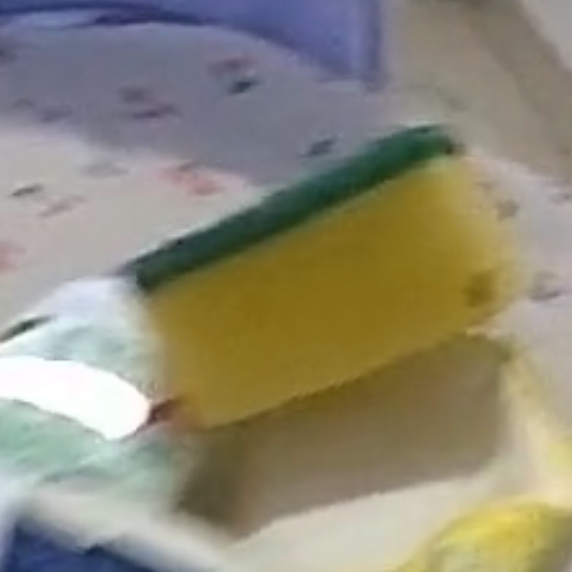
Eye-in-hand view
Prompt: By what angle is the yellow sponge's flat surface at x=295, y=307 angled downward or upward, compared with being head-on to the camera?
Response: 21 degrees downward

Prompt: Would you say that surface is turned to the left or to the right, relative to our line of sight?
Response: To the left

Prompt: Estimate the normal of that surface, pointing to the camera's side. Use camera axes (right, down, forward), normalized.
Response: [-0.18, 0.35, -0.92]

